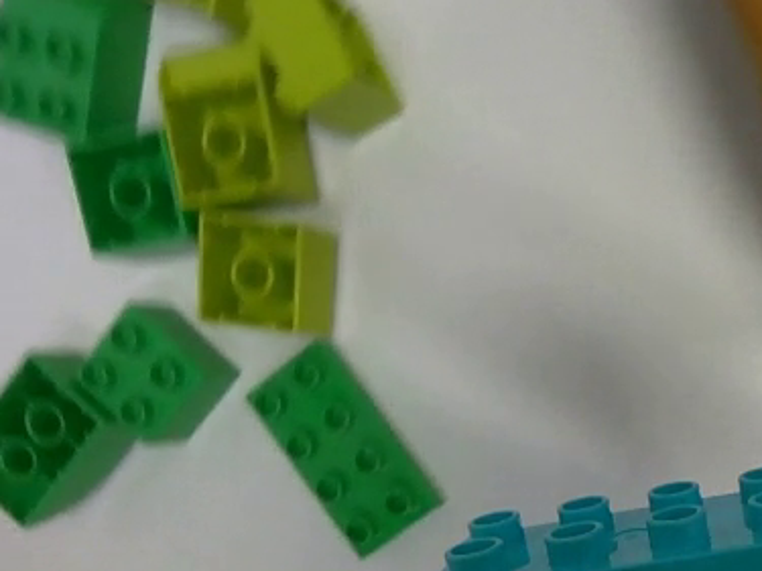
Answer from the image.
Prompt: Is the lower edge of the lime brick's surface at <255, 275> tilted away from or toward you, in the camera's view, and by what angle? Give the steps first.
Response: Normal (right, down, forward): [-0.35, -0.04, -0.94]
Result: toward by 2 degrees

